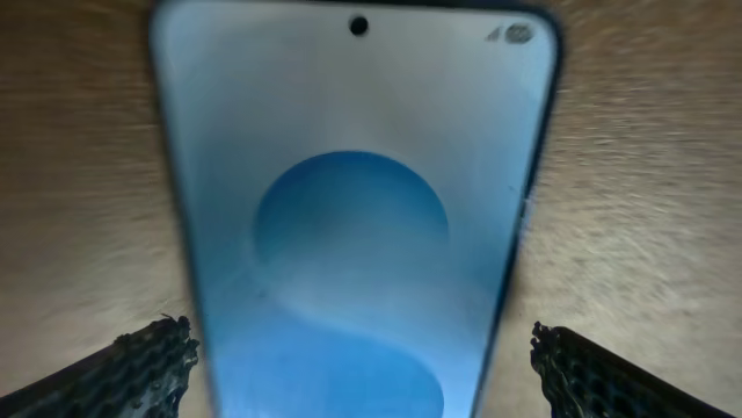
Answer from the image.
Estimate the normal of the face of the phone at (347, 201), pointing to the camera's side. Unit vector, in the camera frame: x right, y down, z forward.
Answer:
(0.02, 0.38, -0.92)
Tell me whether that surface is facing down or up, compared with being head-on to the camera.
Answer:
Down
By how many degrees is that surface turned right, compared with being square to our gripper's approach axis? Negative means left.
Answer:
2
